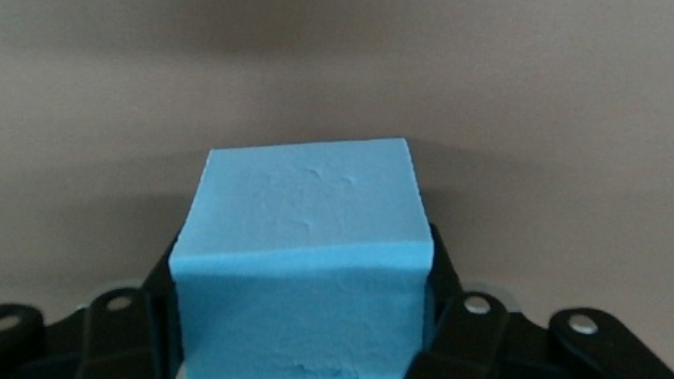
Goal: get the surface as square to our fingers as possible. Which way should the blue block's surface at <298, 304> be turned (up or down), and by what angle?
turn it up by 5°
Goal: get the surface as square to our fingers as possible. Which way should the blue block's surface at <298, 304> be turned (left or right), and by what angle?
turn it left by 5°
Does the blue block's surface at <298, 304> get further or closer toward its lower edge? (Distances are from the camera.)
further
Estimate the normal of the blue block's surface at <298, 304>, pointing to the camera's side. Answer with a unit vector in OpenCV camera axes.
(0.07, 0.42, -0.90)
